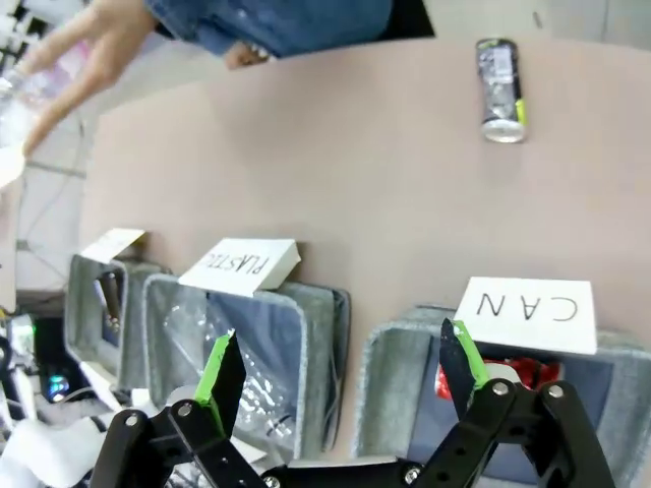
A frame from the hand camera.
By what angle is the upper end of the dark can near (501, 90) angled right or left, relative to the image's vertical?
left by 6 deg
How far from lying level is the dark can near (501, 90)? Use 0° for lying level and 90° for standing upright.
2 deg
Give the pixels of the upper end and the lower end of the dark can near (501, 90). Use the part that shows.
(495, 38) and (505, 142)
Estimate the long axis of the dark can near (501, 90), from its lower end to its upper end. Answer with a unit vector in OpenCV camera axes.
[0.05, -1.00, 0.02]
